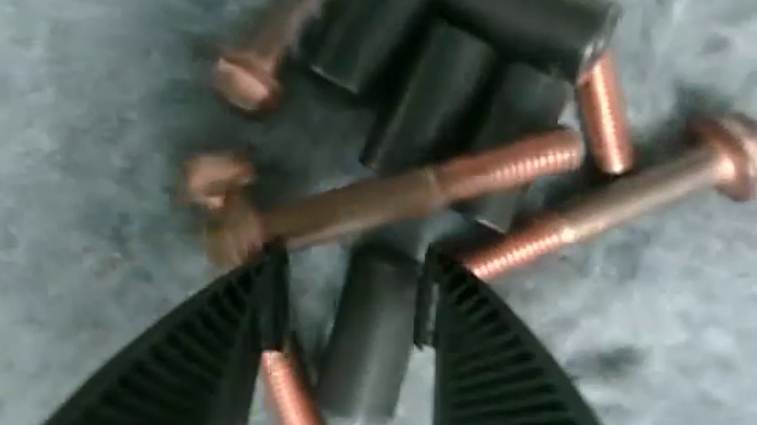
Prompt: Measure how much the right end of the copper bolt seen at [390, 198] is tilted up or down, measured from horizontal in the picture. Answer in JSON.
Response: {"direction": "up", "degrees": 15}

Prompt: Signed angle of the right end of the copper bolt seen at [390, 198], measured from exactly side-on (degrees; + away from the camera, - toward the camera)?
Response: -3

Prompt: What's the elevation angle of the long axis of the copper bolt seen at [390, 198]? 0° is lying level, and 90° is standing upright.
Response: 7 deg.

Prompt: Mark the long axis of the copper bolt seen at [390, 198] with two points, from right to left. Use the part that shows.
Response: [582, 147] and [207, 247]

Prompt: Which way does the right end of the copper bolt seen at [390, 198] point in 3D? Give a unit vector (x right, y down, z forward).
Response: (0.96, -0.26, -0.07)

